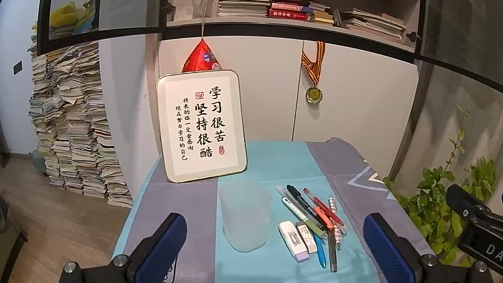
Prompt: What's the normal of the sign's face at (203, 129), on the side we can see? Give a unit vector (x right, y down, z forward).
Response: [0.29, 0.03, -0.96]

